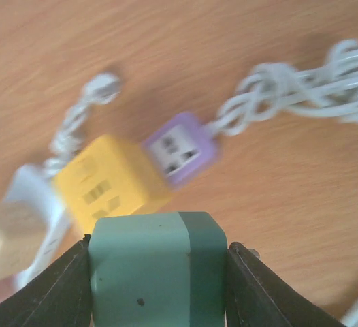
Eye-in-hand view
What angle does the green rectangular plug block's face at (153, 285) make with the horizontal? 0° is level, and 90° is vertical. 25 degrees
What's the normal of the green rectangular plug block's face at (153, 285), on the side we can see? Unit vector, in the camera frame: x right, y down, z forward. [0.11, 0.05, -0.99]
